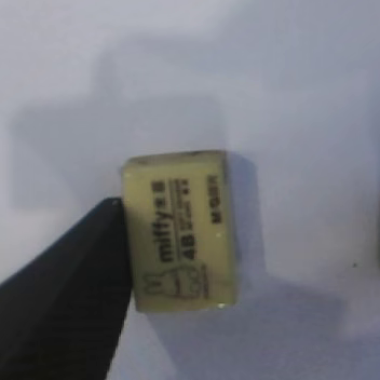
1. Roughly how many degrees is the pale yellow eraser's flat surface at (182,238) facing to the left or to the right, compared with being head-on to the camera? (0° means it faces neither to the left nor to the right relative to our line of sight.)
left by 12 degrees
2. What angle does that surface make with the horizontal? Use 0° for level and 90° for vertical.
1 degree
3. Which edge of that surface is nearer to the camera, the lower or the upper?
upper
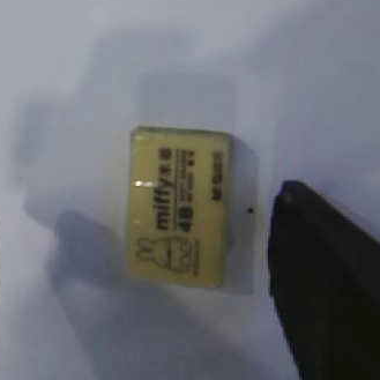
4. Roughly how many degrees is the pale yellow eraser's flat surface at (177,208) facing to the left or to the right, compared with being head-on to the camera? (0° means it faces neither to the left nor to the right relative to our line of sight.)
left by 9 degrees
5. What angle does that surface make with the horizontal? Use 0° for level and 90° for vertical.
1 degree
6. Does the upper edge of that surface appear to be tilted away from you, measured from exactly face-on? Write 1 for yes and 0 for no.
0
